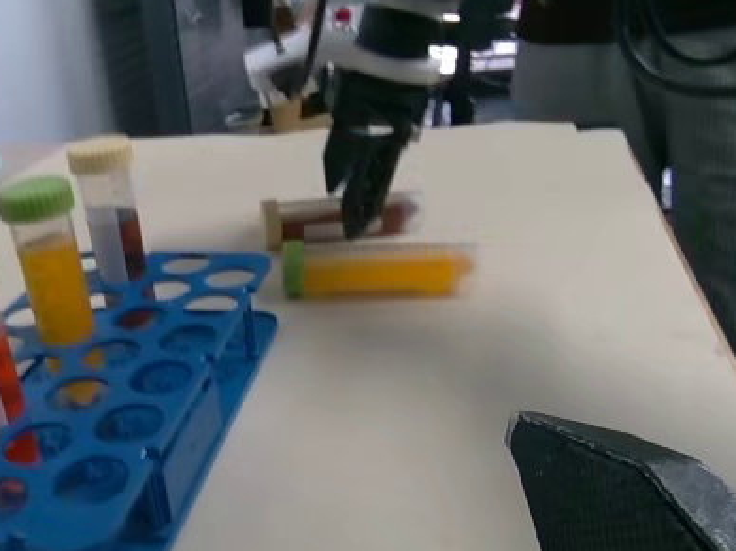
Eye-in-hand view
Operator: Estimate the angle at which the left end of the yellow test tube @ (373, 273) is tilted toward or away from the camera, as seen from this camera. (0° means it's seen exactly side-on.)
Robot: toward the camera by 4 deg
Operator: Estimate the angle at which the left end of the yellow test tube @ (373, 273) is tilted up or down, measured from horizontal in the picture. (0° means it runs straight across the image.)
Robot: down by 1 deg
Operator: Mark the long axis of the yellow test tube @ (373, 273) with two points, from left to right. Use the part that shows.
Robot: (282, 274) and (470, 272)
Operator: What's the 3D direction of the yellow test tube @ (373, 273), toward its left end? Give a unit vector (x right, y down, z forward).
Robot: x=-1.00, y=0.00, z=-0.06
